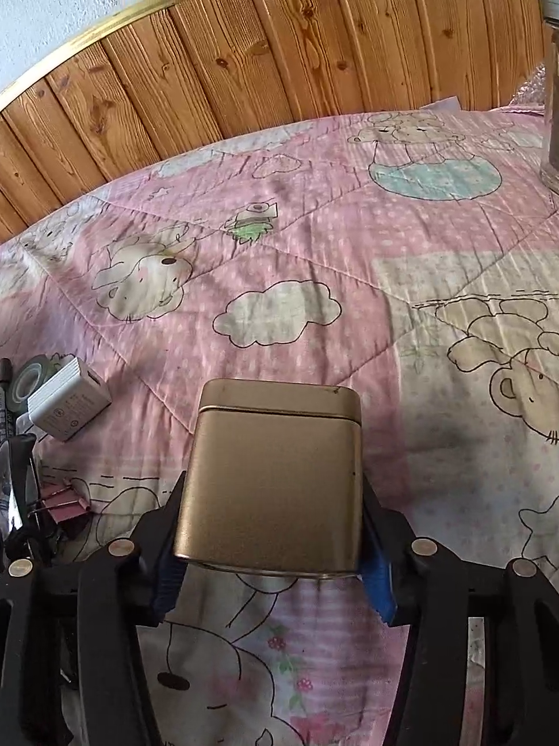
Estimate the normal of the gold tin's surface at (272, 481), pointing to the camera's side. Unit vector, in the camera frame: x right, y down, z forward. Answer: [-0.03, -0.50, -0.86]
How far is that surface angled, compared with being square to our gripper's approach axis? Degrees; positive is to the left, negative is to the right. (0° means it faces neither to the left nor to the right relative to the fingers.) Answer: 4
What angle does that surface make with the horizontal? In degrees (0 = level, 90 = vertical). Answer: 13°
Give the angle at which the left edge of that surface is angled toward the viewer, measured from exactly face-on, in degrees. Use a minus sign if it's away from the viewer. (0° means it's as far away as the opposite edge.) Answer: -3
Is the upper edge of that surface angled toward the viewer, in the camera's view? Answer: No
